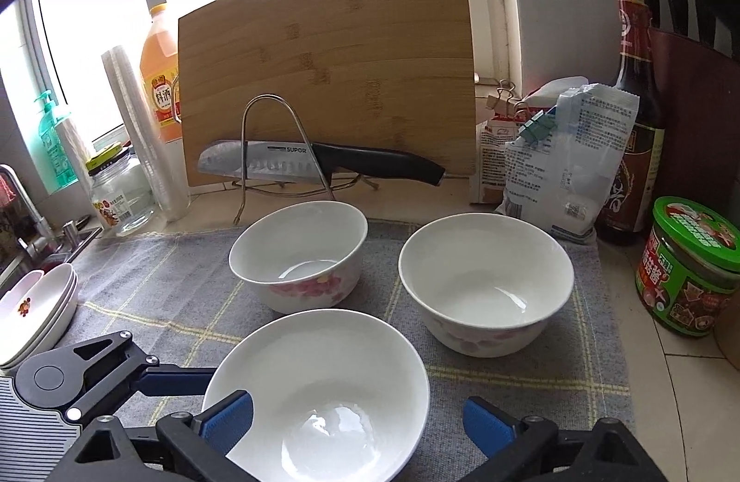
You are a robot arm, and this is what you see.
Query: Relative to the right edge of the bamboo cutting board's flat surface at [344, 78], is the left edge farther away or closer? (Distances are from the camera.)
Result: farther away
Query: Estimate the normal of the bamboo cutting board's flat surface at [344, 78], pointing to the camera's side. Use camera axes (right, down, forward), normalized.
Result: x=-0.28, y=0.27, z=-0.92
